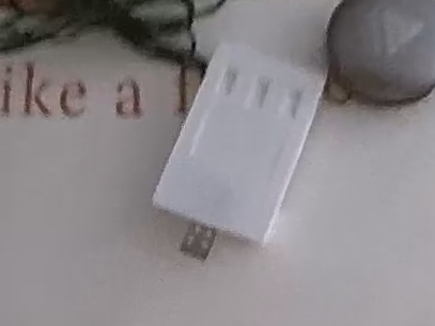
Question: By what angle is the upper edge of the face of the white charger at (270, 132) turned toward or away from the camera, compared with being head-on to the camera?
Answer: 9 degrees away.

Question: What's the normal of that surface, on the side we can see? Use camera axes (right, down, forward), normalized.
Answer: [-0.11, -0.11, -0.99]

